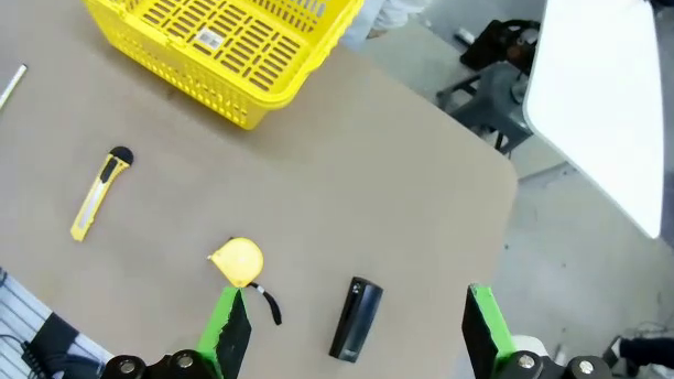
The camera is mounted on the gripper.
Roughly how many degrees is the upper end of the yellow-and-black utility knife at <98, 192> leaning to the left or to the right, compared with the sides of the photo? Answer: right by 29°
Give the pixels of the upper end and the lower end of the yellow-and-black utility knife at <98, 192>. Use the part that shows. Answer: <124, 146> and <74, 238>
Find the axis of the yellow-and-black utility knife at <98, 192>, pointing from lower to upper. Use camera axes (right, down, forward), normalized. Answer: [0.41, -0.86, 0.30]
